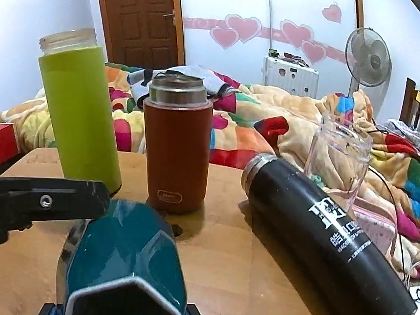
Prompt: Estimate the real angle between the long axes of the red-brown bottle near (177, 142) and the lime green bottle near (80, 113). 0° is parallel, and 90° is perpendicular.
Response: 2 deg

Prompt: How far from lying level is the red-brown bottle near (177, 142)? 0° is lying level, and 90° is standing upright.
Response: 88 deg

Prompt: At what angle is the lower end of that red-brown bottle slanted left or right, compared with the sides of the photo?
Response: 2 deg left

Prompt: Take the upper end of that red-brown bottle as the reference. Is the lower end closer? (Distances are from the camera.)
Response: No

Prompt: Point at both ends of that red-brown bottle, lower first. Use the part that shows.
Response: (173, 212) and (177, 74)

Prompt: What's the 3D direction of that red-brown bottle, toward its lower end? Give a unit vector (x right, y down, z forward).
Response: (-0.13, 0.91, 0.40)

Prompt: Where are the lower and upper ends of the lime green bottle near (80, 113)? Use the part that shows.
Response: (96, 197) and (66, 31)

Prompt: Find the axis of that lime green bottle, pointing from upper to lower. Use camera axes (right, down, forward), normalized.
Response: (-0.10, 0.90, 0.42)

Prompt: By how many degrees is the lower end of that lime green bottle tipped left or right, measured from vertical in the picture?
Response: 10 deg right

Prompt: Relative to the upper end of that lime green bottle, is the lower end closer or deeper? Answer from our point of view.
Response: Deeper

